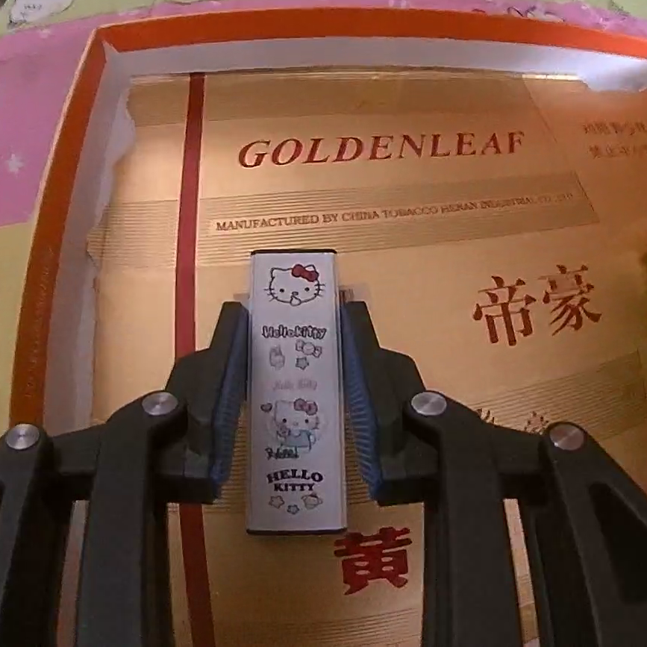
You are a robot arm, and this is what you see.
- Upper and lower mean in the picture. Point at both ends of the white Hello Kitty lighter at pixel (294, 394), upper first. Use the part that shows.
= (292, 249) and (297, 535)
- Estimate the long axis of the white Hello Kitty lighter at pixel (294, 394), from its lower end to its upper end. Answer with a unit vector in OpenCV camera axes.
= (-0.04, -0.98, 0.21)
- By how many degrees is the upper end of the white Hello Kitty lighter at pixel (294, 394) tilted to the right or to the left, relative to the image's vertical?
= left by 1°
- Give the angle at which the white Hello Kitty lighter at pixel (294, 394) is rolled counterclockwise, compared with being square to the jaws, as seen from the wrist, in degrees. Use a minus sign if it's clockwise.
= 1
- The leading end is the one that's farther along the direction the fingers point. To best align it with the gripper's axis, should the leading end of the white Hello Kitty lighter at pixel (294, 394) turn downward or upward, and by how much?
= turn it down by 47°
